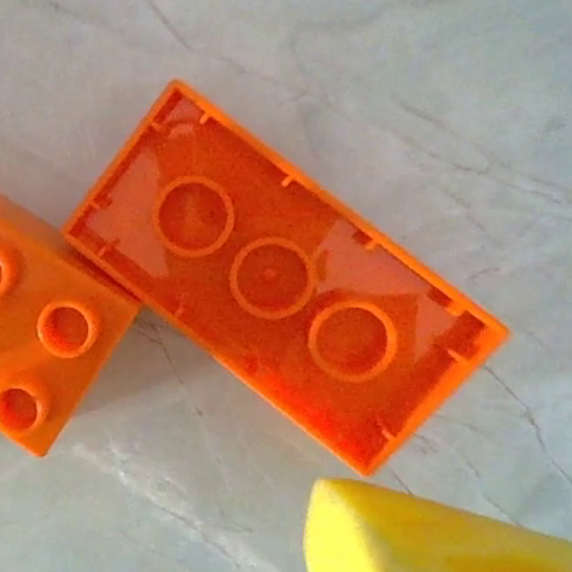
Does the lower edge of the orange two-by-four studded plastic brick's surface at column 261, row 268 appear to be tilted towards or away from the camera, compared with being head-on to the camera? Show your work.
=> Normal (right, down, forward): [0.08, 0.19, -0.98]
Result: Away
